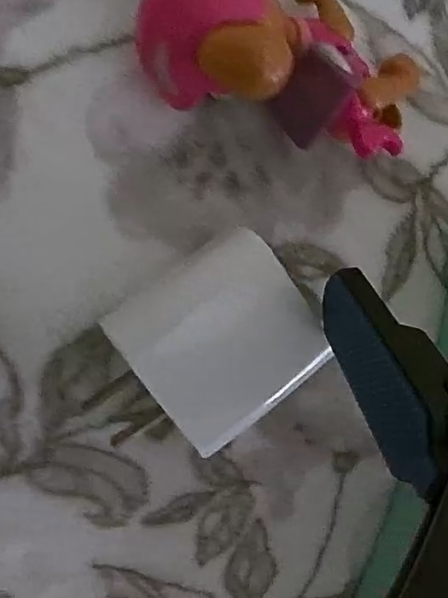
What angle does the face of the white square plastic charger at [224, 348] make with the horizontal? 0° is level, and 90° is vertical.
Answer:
2 deg
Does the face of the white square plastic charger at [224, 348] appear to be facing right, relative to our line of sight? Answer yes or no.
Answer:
yes
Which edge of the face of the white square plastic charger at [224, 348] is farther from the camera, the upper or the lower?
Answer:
the lower edge
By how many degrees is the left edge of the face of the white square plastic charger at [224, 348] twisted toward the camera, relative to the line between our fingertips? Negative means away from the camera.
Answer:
9
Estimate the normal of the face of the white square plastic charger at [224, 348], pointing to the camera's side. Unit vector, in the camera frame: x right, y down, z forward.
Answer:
[0.31, 0.12, -0.94]
